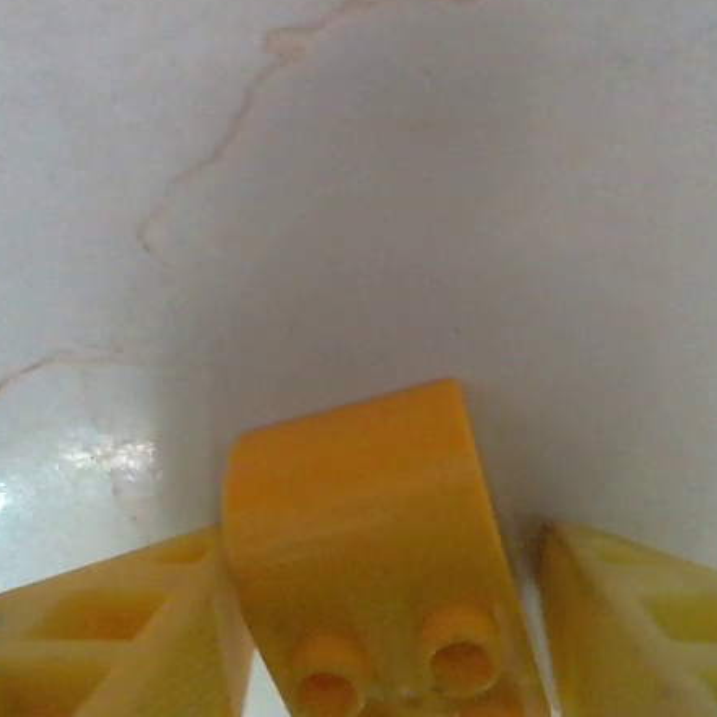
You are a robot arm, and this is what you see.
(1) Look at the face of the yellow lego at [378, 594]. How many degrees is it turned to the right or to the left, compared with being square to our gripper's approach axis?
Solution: 1 degree to the right.
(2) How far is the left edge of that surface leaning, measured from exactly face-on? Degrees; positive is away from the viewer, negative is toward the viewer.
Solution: 0
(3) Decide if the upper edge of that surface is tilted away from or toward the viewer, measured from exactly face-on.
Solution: Toward the viewer.
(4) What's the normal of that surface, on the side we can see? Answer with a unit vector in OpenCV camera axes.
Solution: [-0.04, 0.41, -0.91]
